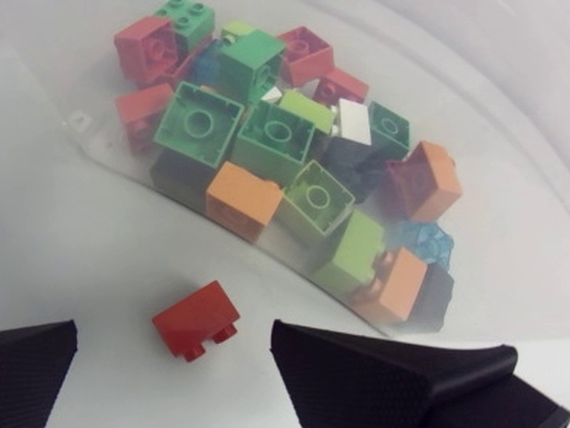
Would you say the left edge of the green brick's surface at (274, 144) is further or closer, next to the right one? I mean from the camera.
Further.
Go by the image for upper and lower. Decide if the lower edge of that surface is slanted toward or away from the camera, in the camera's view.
Away.
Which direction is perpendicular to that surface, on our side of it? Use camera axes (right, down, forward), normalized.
(-0.44, 0.80, -0.42)
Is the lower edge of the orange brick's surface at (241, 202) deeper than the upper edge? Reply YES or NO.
YES
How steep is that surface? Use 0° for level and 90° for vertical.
84 degrees.
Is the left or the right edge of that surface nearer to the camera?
Right.
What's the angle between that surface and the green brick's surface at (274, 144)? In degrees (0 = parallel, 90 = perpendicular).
1 degree.
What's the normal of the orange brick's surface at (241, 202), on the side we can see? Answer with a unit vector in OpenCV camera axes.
(-0.44, 0.80, -0.40)
